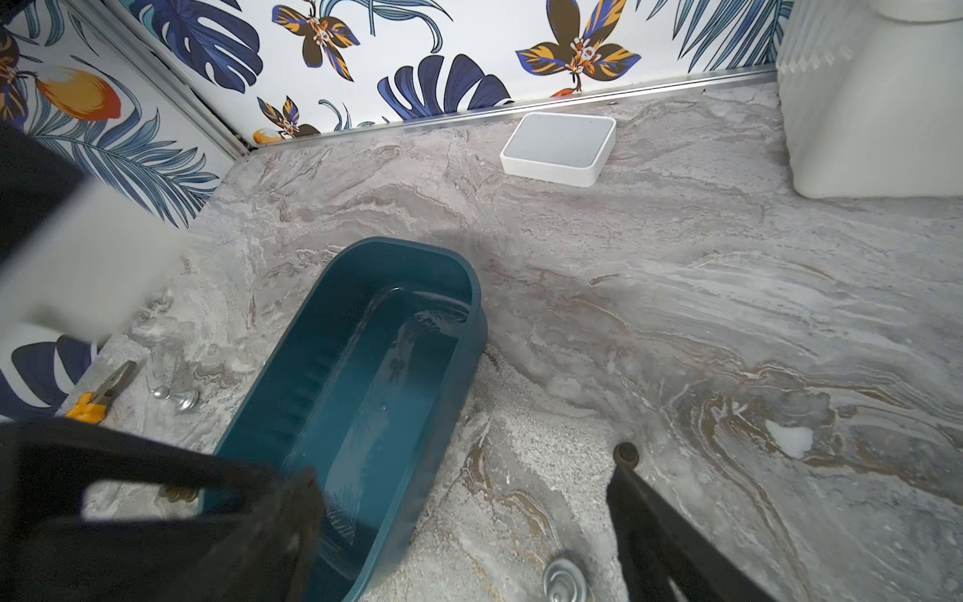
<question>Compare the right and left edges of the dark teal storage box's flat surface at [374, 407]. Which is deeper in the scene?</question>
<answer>Left.</answer>
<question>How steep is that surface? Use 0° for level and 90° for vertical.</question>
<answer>1 deg.</answer>
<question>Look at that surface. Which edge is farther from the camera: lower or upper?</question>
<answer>Upper.</answer>
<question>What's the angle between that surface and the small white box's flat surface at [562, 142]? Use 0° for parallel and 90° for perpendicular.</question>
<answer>0 deg.</answer>
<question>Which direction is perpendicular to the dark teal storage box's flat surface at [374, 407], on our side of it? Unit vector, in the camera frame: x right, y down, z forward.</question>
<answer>[-0.29, -0.48, -0.83]</answer>
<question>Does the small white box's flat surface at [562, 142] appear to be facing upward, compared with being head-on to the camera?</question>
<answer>Yes.</answer>
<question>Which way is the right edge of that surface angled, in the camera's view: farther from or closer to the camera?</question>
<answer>Closer.</answer>
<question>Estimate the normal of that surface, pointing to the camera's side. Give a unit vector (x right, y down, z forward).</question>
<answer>[-0.29, -0.48, -0.83]</answer>
